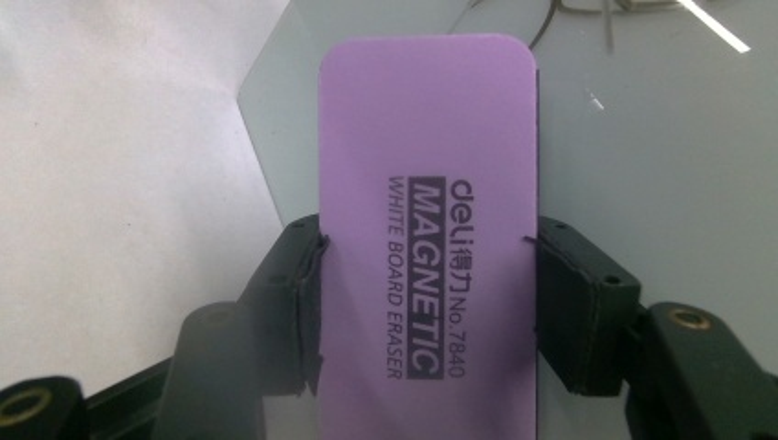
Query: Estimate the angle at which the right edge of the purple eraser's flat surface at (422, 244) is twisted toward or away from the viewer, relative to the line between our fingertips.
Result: toward the viewer by 8°
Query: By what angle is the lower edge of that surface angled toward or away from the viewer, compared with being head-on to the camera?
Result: away from the viewer by 4°
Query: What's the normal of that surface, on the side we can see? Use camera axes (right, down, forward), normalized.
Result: [-0.13, 0.01, -0.99]
